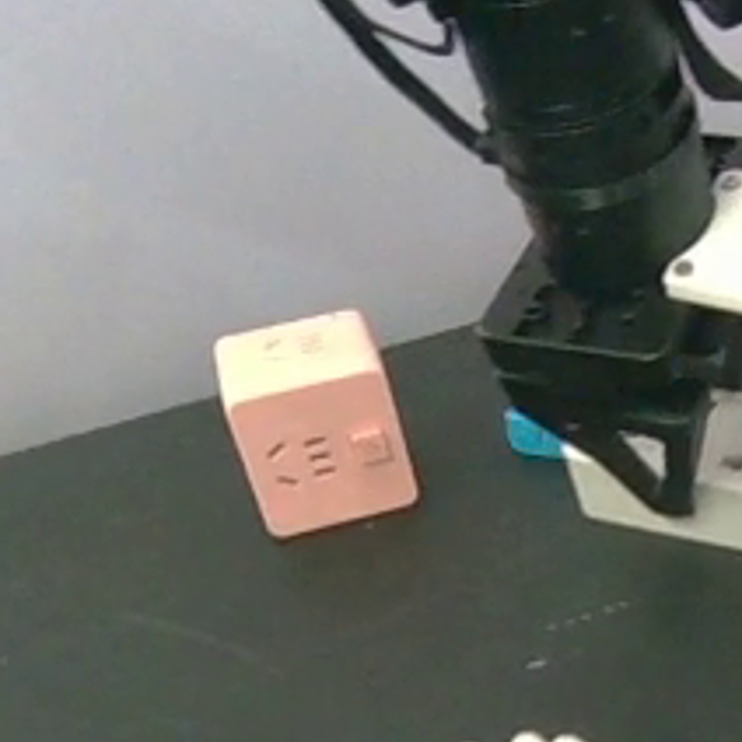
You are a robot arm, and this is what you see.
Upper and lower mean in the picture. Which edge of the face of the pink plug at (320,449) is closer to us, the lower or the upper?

upper

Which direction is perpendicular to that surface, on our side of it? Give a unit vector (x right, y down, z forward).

[0.12, 0.38, -0.92]

